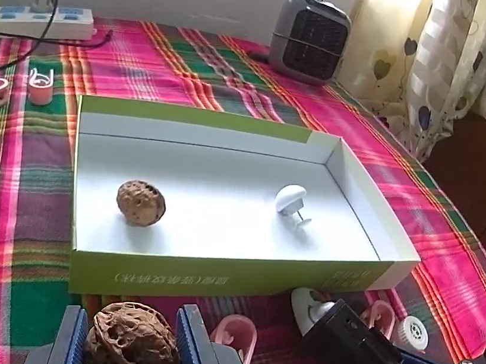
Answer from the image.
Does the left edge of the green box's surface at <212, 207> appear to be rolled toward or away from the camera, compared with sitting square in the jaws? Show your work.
Normal (right, down, forward): (0.37, -0.73, -0.57)
Line between the fingertips: (0.95, 0.02, 0.31)
Result: Toward.

